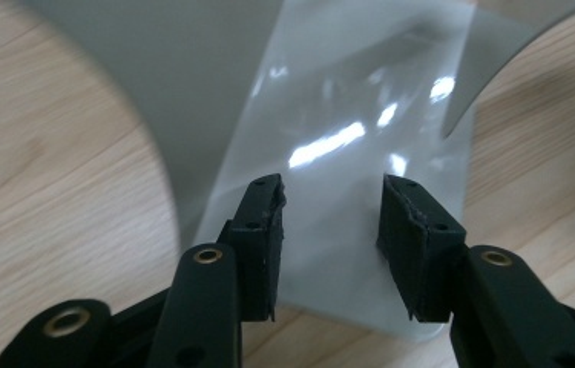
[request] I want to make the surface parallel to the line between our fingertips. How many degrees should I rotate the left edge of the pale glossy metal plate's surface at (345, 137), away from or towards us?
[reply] 0 degrees
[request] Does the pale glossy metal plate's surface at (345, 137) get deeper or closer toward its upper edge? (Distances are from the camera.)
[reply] deeper
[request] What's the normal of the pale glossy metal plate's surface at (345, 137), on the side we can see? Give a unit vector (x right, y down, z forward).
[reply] [-0.04, -0.32, -0.95]
